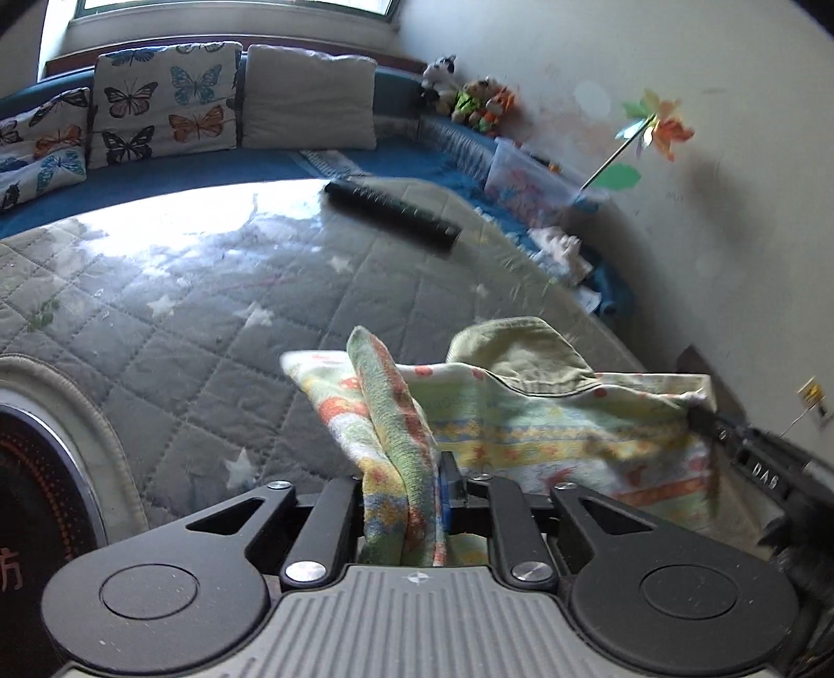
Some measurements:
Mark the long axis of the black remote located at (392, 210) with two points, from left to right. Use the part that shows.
(327, 182) and (456, 241)

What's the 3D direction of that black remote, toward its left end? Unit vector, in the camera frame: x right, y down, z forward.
(-0.88, -0.47, 0.06)

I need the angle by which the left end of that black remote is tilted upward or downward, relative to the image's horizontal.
24° up.

